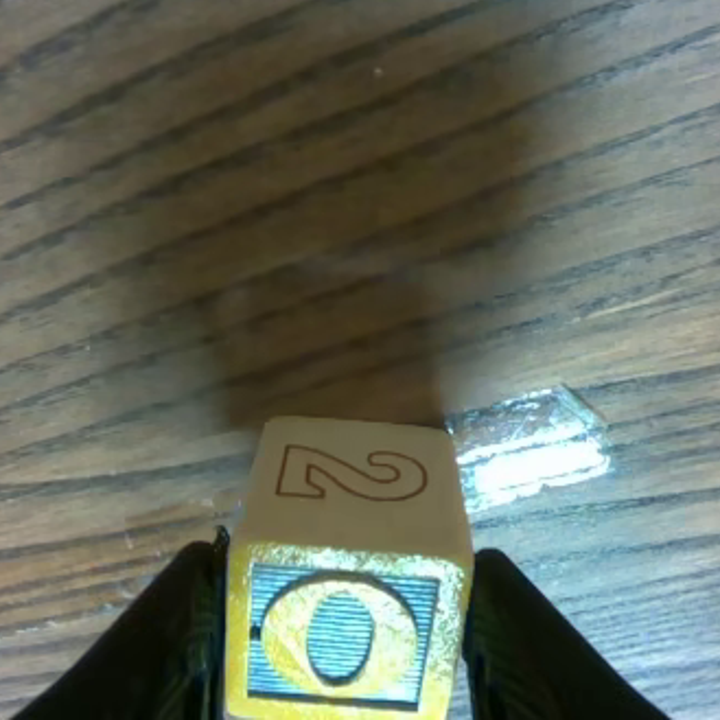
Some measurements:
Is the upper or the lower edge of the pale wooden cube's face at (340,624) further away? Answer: lower
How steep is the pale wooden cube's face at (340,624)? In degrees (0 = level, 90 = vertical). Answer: 6 degrees
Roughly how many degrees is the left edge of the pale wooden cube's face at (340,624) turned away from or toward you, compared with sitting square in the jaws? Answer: away by 2 degrees
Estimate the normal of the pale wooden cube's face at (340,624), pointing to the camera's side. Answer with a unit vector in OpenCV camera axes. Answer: x=-0.05, y=0.34, z=-0.94
